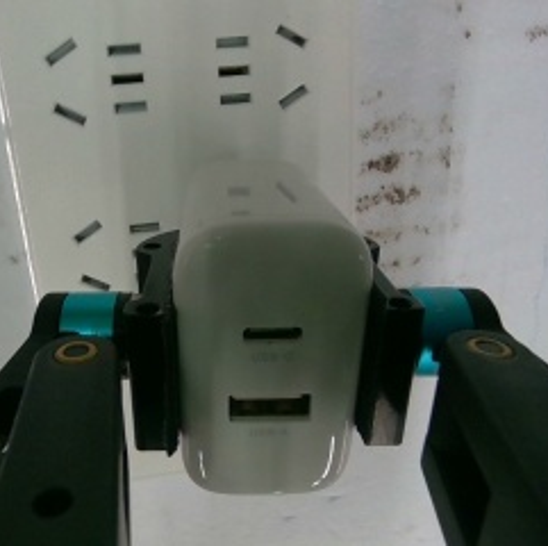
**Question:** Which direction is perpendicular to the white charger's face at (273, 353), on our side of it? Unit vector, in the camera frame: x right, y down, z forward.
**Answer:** x=0.18, y=0.34, z=-0.92

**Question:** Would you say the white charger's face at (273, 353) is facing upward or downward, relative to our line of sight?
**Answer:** downward

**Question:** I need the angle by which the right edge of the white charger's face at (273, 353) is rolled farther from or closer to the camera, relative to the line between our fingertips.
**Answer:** farther from the camera by 3°

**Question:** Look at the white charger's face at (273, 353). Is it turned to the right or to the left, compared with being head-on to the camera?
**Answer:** to the right

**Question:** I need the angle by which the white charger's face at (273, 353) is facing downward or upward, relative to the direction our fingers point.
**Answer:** downward by 2°

